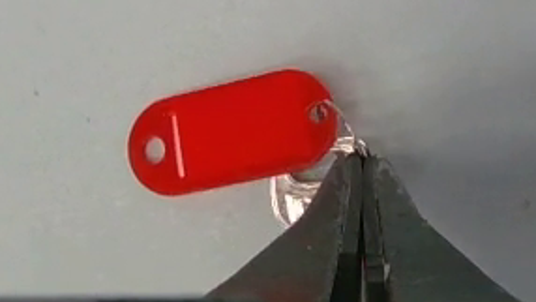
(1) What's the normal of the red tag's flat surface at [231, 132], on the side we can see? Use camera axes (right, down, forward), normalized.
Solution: x=-0.23, y=-0.07, z=-0.97
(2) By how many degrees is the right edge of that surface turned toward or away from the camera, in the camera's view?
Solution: 16° toward
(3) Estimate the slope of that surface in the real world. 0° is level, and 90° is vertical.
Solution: 5°
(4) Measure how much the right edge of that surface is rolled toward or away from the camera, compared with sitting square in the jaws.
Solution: 5° toward
